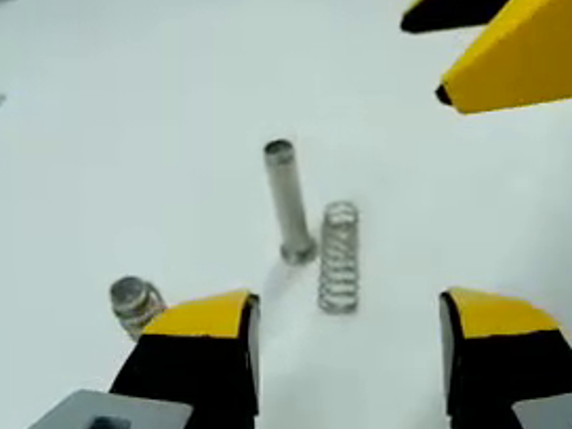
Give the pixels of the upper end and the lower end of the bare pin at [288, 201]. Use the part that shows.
[276, 139] and [300, 263]
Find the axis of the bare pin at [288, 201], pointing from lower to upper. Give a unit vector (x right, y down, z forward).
x=-0.14, y=-0.69, z=-0.71
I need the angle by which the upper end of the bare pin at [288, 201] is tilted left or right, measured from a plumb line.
0 degrees
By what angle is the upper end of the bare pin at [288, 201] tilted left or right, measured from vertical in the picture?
11 degrees left
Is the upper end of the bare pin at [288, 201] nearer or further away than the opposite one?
nearer
